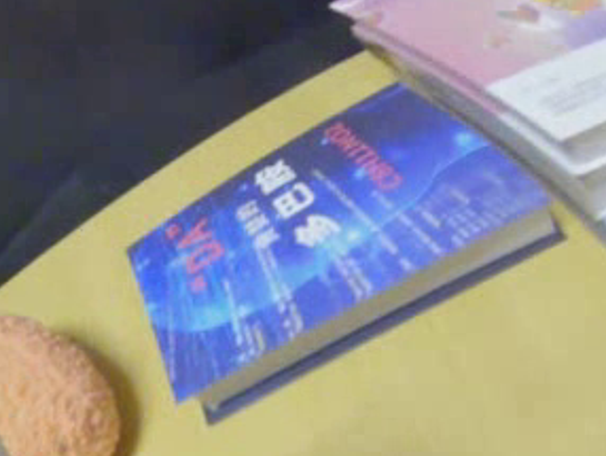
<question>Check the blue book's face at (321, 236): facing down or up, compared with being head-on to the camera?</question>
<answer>up</answer>
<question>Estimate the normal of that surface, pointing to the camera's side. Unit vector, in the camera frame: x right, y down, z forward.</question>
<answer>[-0.48, -0.59, -0.65]</answer>
